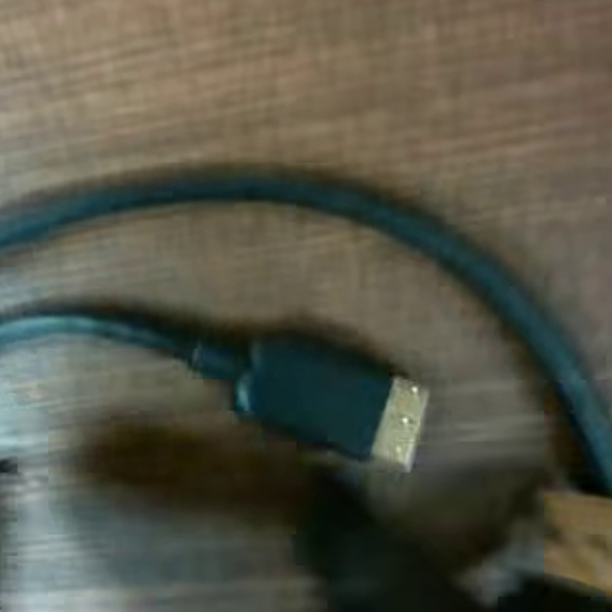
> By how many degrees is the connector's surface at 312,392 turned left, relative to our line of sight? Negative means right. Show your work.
Normal (right, down, forward): x=0.13, y=0.03, z=-0.99
Result: -8
